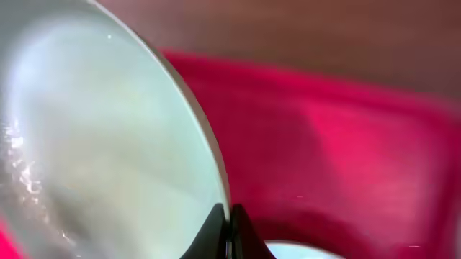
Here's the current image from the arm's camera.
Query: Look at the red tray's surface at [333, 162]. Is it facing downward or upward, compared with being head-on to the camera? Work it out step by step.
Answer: Normal (right, down, forward): x=-0.09, y=0.08, z=-0.99
Result: Downward.
